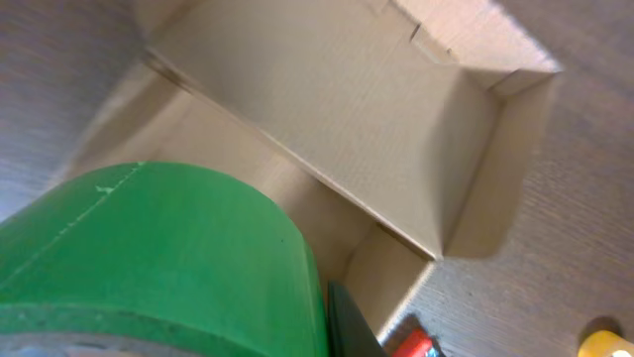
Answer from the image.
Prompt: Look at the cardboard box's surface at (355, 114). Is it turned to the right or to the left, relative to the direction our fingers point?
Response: Right.

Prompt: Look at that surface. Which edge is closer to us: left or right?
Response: Left.

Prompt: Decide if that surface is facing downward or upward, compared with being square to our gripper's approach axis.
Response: Up.

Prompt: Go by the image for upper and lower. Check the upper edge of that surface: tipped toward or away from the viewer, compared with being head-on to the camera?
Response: Away.

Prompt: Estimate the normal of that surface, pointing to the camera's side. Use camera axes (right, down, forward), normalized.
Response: x=0.34, y=-0.16, z=-0.93

